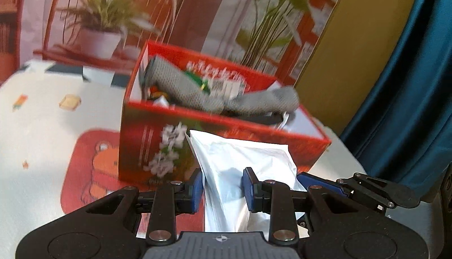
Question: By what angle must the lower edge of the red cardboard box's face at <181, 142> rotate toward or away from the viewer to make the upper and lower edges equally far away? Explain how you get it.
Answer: Normal (right, down, forward): (0.21, 0.62, -0.75)
Result: Turn it 42 degrees toward the viewer.

